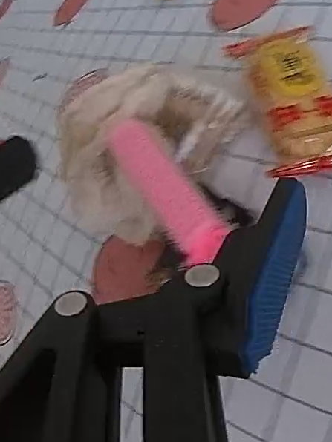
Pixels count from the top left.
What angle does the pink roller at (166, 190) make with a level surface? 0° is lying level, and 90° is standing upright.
6°
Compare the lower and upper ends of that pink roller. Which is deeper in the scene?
Upper
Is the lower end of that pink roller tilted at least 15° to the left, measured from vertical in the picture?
Nope
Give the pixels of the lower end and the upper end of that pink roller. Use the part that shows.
(218, 255) and (119, 123)
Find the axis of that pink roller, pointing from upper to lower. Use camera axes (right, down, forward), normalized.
(0.49, 0.66, -0.57)
